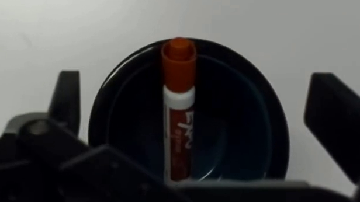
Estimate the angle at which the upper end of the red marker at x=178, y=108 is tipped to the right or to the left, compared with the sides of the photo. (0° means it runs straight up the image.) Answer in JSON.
{"direction": "right", "degrees": 1}
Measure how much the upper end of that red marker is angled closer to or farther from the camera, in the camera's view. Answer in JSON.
{"direction": "closer", "degrees": 40}
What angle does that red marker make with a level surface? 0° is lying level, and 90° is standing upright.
40 degrees.
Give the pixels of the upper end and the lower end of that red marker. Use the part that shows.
x=179, y=38 and x=177, y=183
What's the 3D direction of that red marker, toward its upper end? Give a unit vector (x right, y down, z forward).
[0.02, -0.79, -0.62]
